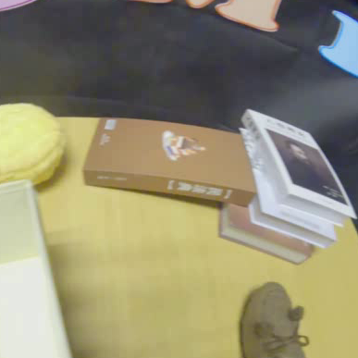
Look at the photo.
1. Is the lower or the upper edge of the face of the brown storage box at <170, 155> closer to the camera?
the lower edge
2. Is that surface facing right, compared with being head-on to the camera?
yes
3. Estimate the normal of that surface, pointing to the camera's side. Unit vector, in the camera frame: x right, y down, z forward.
[0.17, -0.70, -0.69]
